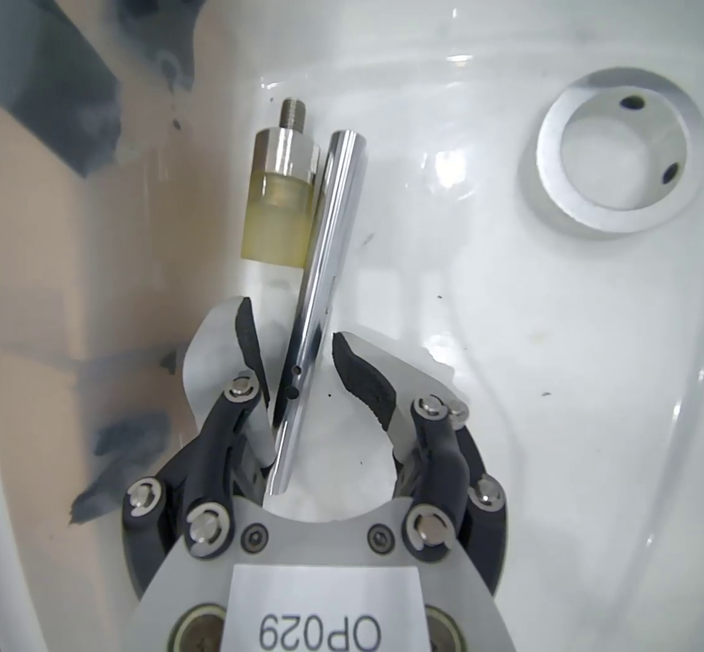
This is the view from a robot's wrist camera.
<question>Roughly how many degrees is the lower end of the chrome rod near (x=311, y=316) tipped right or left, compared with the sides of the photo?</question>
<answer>Left by 12°</answer>
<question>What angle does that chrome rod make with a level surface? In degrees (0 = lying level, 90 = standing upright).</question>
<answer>2°</answer>
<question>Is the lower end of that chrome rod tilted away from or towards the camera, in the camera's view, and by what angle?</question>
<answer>Away by 9°</answer>
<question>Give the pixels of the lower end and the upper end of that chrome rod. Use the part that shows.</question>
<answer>(x=273, y=494) and (x=351, y=131)</answer>
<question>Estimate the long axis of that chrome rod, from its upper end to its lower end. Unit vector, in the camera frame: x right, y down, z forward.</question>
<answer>x=-0.23, y=0.97, z=0.11</answer>
